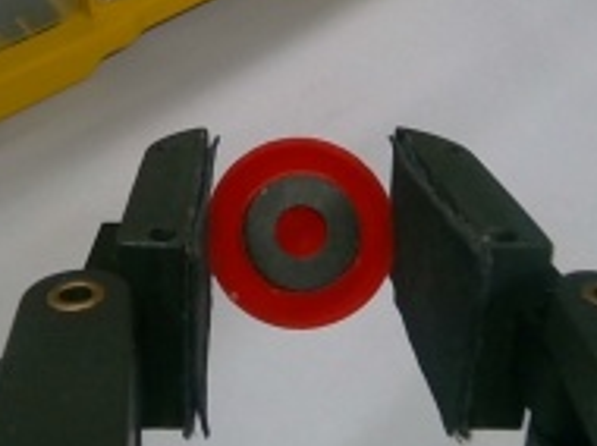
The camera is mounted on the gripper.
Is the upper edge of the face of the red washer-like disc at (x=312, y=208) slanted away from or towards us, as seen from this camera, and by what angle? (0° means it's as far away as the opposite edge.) towards by 4 degrees
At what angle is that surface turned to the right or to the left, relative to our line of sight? right by 9 degrees
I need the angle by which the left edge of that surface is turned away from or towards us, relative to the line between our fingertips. towards by 2 degrees
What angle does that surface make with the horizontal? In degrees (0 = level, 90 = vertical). 38 degrees
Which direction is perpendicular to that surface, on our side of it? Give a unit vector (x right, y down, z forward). [0.14, 0.09, -0.99]
